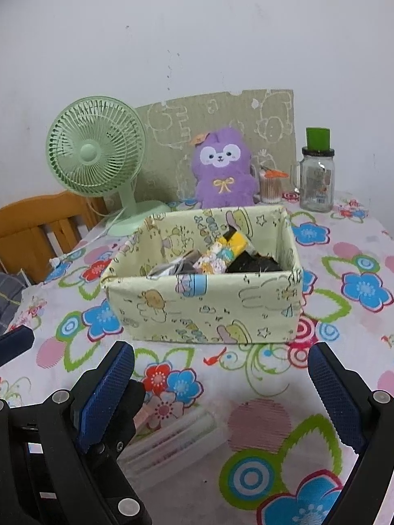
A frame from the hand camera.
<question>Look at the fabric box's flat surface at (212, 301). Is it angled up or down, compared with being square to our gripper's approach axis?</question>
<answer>down</answer>
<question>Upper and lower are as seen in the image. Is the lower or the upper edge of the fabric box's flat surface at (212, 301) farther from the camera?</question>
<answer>lower</answer>
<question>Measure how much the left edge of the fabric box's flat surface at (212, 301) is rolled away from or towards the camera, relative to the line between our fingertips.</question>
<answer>away by 4 degrees</answer>
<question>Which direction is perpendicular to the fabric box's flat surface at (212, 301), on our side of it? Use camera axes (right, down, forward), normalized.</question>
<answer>x=-0.14, y=0.58, z=-0.80</answer>
